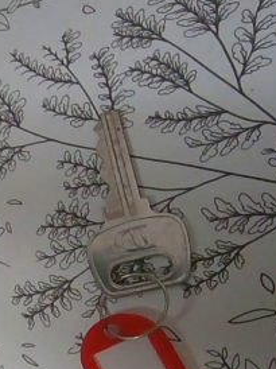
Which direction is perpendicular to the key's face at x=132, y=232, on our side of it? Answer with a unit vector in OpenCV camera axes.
x=-0.19, y=-0.29, z=-0.94
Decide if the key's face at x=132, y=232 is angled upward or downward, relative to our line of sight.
upward
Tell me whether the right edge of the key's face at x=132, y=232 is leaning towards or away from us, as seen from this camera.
towards us
